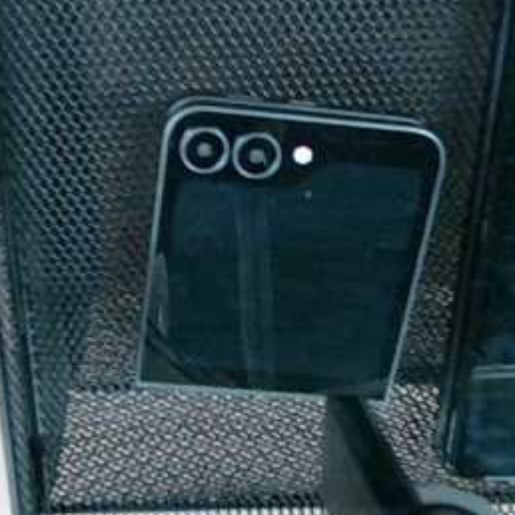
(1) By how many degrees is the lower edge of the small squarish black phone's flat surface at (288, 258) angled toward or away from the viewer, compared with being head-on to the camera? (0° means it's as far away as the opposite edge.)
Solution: 27 deg away
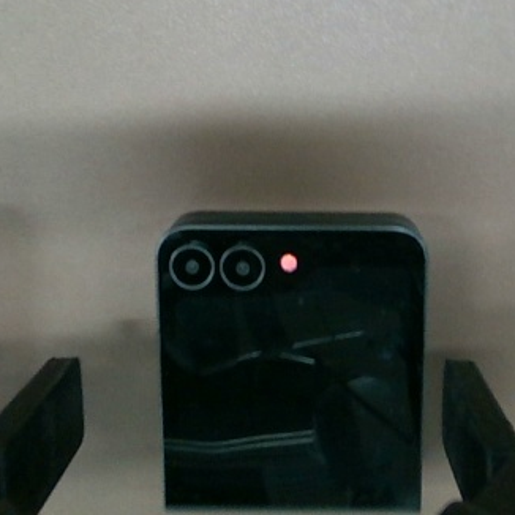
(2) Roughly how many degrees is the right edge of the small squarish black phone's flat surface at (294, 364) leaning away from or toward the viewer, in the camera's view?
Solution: 1 deg toward
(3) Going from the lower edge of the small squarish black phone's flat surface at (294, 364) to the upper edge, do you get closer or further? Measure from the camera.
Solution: Closer
